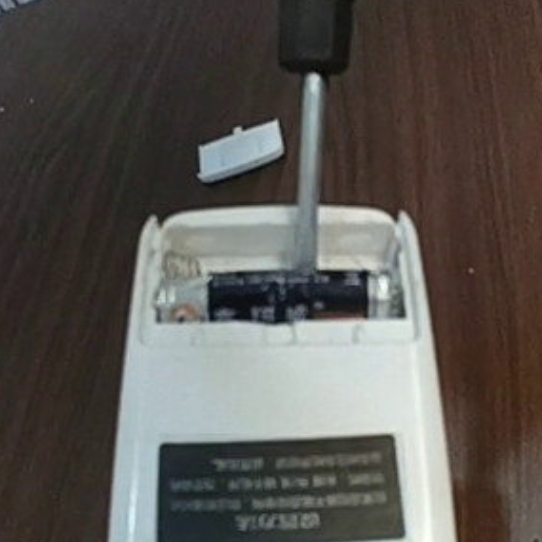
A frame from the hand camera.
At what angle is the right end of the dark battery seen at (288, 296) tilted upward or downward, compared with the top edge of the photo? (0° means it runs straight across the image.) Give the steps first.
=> Ends: right (368, 292); left (207, 299)
Result: Upward by 3°
